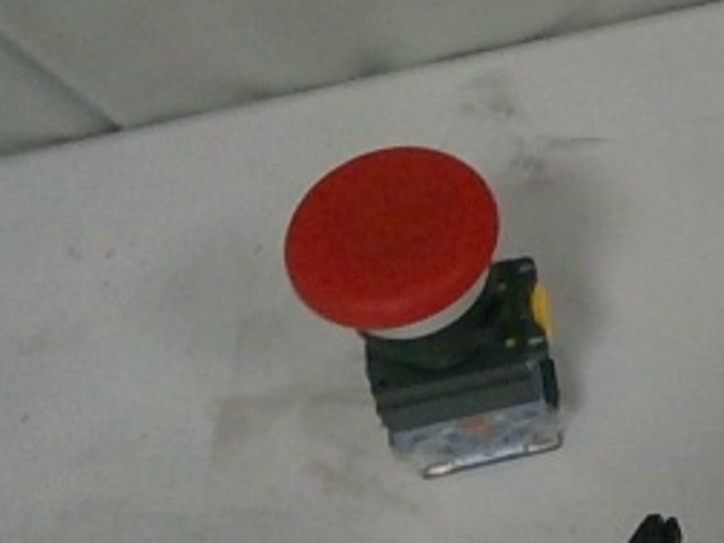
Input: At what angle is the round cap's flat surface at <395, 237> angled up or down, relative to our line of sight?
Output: Up by 30 deg
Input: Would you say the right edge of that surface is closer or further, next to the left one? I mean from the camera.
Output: Closer
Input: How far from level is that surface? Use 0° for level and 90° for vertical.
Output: 5 deg
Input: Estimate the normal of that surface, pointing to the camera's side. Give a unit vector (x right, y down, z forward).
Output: [-0.28, -0.47, -0.84]
